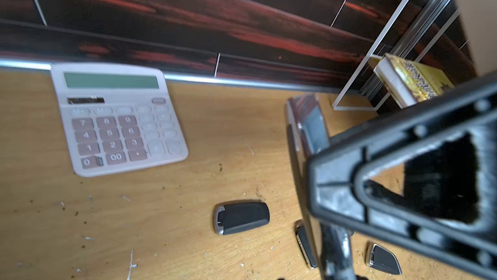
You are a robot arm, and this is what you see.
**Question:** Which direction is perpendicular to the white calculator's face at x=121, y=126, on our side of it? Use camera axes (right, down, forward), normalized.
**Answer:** x=0.29, y=-0.53, z=-0.80

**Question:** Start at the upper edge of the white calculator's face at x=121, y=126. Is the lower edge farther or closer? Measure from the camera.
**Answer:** closer

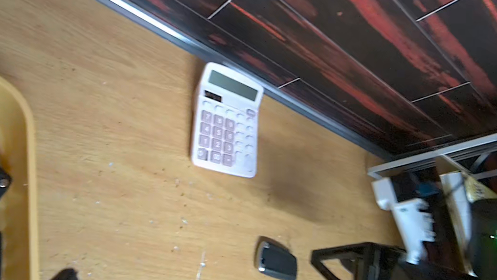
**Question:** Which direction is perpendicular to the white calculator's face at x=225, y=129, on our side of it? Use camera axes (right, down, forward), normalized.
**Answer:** x=0.68, y=-0.16, z=-0.71

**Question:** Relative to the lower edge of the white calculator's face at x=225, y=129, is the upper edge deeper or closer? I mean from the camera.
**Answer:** deeper

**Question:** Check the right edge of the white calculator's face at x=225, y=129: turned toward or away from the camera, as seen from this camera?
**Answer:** away from the camera

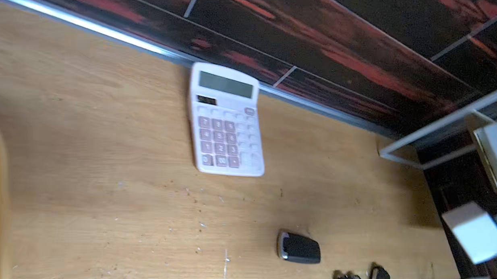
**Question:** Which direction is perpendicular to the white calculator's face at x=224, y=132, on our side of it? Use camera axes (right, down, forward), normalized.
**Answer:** x=0.62, y=-0.39, z=-0.68

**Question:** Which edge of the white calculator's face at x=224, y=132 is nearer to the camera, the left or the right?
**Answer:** the left edge

